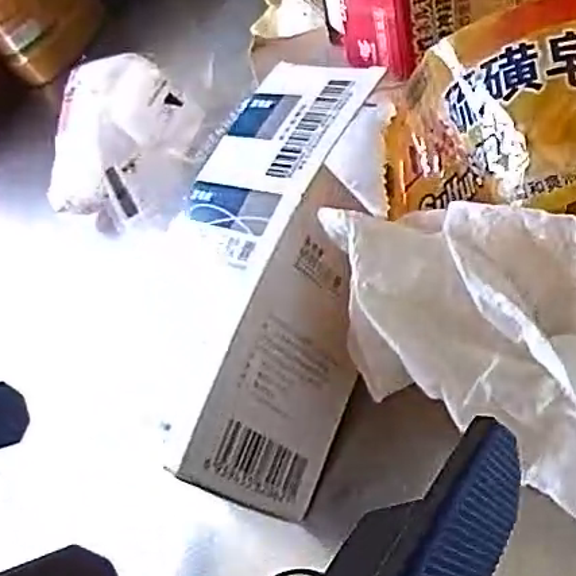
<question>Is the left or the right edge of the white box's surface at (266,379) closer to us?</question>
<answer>left</answer>
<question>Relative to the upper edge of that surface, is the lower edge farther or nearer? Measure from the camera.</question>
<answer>farther</answer>
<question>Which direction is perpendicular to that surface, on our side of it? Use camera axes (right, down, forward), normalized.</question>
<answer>(0.63, 0.15, -0.76)</answer>
